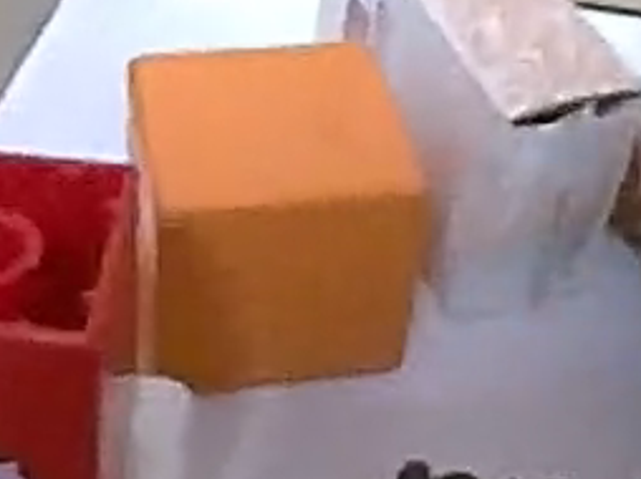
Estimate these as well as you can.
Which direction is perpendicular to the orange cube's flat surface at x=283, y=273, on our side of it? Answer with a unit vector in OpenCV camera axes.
(0.22, 0.60, -0.77)
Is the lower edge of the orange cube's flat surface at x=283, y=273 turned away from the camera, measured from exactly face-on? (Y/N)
Y
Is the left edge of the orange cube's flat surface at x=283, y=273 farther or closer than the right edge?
closer
